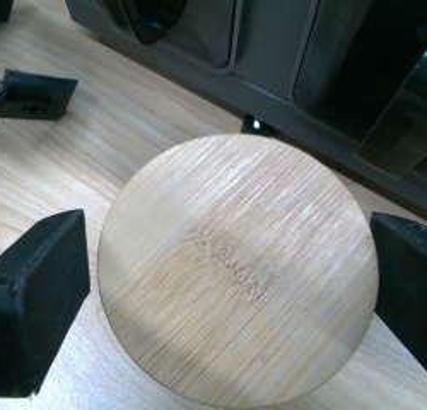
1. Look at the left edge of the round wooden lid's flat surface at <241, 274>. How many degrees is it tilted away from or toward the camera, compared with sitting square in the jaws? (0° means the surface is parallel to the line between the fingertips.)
2 degrees away from the camera
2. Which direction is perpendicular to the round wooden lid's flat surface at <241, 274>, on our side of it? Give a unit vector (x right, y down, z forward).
[0.04, -0.27, -0.96]
